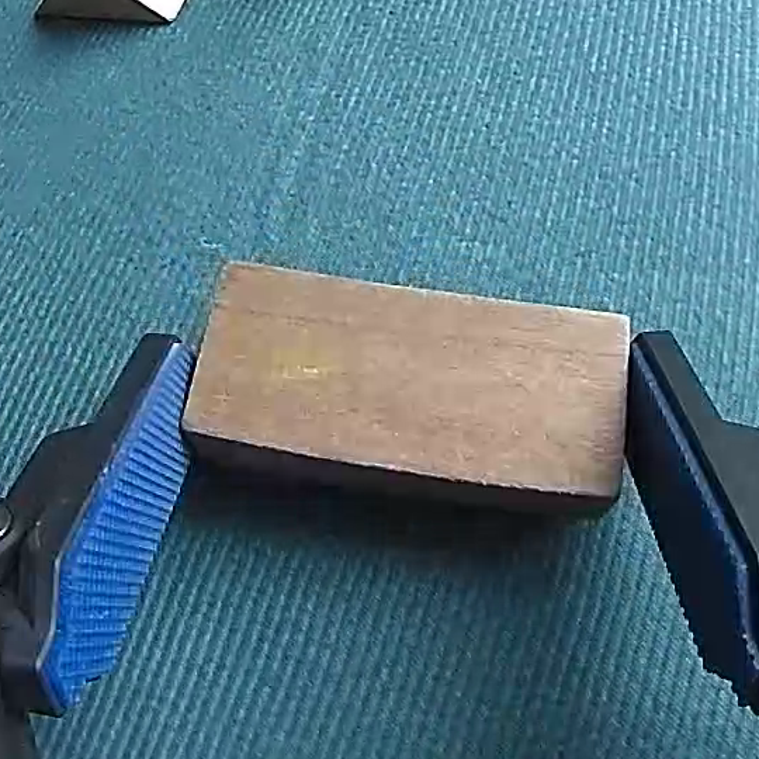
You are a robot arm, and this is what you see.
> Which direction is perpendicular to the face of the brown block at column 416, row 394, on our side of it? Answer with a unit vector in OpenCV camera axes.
(-0.05, -0.33, -0.94)
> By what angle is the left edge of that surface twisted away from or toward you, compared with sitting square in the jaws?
1° away
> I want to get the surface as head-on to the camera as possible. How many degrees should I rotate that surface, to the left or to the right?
Turn it 1° right
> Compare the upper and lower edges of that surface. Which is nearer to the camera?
Lower
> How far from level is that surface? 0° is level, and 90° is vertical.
4°
